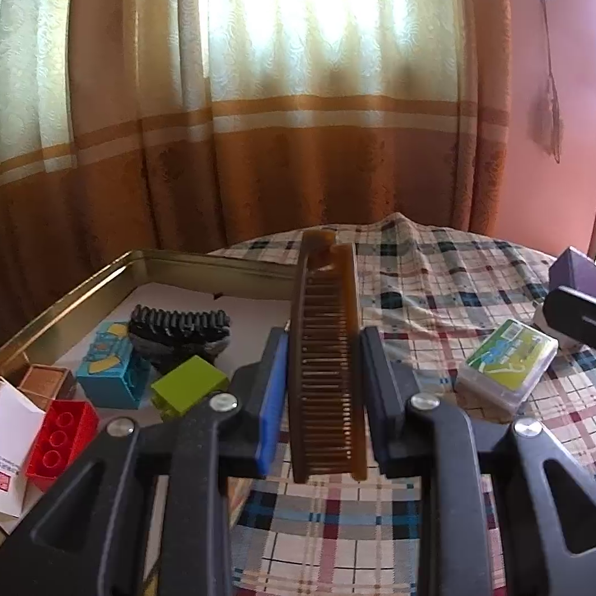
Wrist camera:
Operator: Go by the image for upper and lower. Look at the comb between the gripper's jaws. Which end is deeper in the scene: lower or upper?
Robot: the upper end
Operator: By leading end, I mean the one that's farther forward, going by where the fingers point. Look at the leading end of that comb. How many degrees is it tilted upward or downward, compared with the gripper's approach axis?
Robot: upward by 36°
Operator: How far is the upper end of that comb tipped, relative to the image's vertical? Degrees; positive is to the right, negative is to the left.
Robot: 0
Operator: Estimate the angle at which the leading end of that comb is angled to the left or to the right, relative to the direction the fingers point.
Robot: to the right by 1°
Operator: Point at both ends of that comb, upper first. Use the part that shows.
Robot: 326,230 and 324,483
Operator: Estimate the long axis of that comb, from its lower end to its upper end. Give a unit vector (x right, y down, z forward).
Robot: [0.05, -0.85, 0.52]
